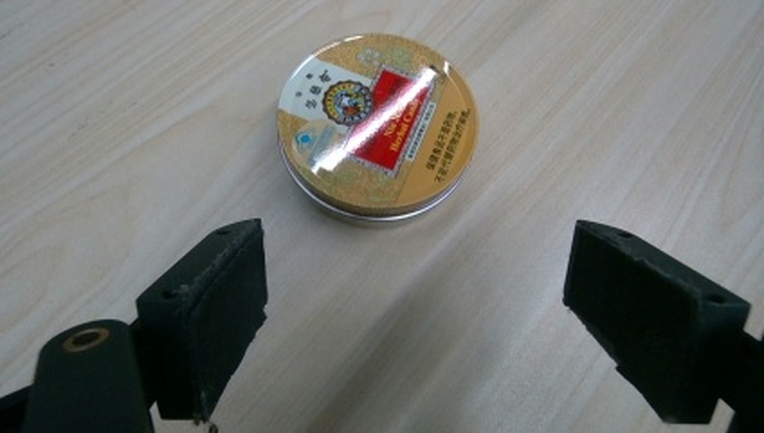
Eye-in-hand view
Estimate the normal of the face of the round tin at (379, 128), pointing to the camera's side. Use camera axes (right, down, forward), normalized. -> (0.06, -0.31, -0.95)
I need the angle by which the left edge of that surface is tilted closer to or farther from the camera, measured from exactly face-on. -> Closer by 4°.
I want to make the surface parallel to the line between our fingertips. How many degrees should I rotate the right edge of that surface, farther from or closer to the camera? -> Turn it closer to the camera by 4°.
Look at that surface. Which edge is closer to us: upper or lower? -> Lower.
